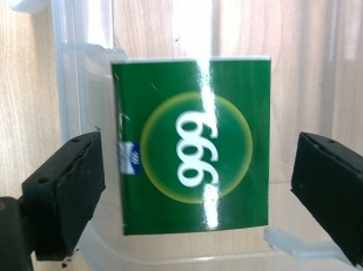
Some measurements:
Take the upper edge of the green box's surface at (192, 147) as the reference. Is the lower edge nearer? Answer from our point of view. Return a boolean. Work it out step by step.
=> Normal (right, down, forward): [0.09, 0.16, -0.98]
Result: False
